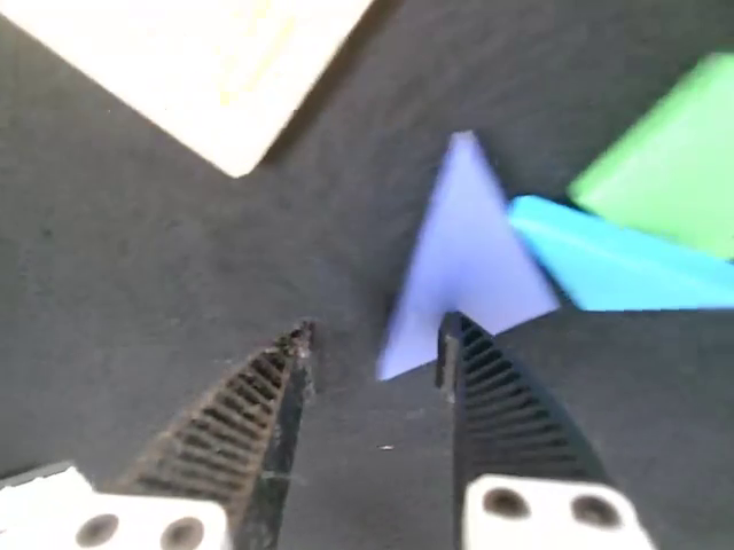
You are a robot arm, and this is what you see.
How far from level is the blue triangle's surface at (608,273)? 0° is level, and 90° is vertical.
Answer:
26°
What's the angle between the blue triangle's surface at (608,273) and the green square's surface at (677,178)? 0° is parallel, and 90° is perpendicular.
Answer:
24°
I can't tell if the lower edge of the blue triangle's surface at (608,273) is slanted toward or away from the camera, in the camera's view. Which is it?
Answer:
away
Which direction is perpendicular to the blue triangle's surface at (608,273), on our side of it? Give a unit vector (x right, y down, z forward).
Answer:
(-0.33, 0.75, -0.57)
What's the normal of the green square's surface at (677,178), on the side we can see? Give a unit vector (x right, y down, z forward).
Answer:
(-0.07, 0.55, -0.83)
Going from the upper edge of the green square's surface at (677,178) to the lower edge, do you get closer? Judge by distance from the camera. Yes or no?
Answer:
no
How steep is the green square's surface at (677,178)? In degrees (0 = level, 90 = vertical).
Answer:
3°
